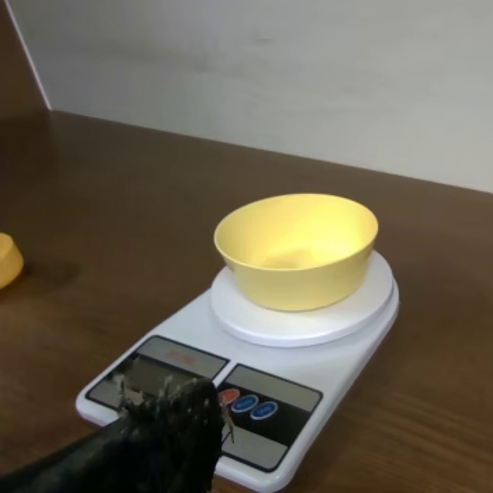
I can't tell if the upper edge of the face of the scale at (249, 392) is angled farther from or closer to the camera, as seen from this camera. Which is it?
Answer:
Farther
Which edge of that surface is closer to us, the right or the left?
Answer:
Right
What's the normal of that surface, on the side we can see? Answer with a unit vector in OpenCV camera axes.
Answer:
[-0.20, -0.81, -0.55]
